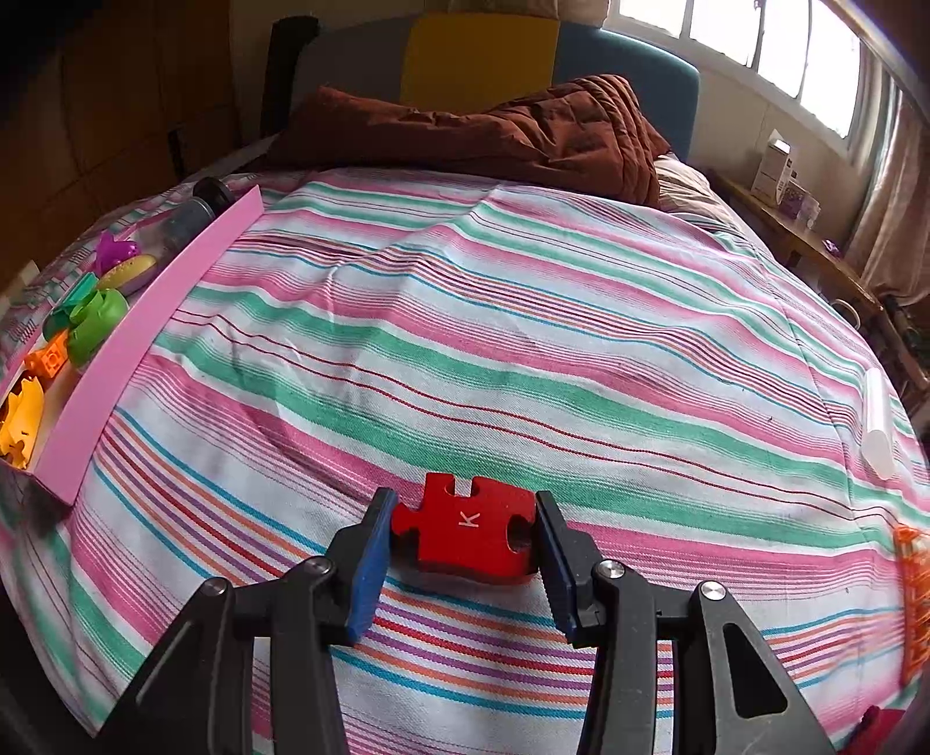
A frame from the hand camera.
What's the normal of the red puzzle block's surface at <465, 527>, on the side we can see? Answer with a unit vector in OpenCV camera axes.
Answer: (0.08, -0.72, -0.69)
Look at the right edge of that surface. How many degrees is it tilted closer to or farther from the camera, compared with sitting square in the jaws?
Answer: Farther by 4°.
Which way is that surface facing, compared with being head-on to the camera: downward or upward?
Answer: Up.
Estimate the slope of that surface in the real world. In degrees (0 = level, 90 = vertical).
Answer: 5°.
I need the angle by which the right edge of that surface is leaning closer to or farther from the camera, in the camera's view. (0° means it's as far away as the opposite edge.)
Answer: Farther by 5°.
